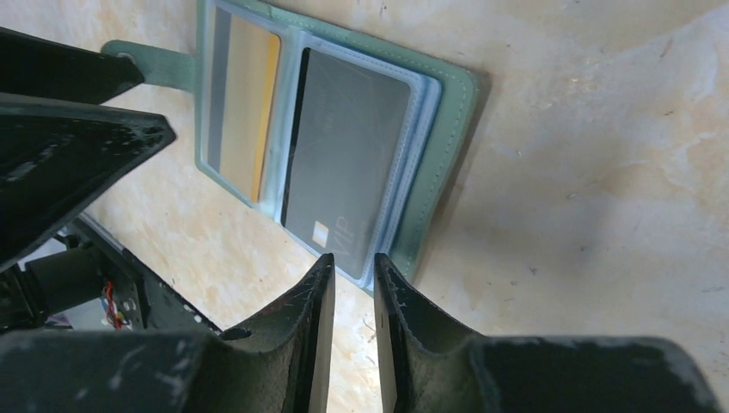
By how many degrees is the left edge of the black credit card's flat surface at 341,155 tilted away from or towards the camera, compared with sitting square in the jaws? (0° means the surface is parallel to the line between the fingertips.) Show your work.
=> Normal (right, down, forward): [-0.60, 0.26, -0.76]
Line between the fingertips: [1.00, 0.01, 0.01]
Result: 37° away from the camera.
